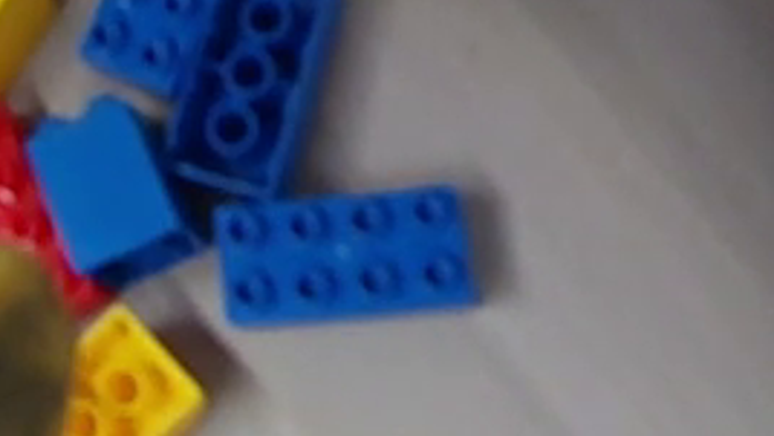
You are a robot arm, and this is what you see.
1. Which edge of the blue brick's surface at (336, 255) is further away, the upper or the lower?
Upper
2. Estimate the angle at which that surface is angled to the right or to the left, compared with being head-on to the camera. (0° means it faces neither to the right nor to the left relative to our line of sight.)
9 degrees left
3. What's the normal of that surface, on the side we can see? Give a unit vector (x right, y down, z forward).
[-0.11, -0.20, -0.97]
